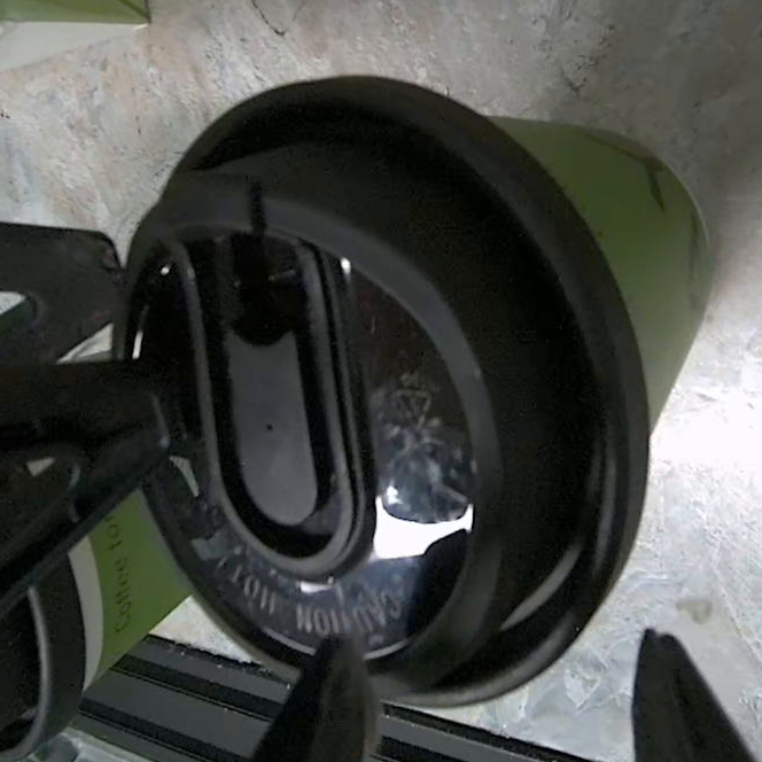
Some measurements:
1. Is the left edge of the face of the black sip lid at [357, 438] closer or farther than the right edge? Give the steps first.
Normal (right, down, forward): x=-0.54, y=0.35, z=-0.76
Result: Farther
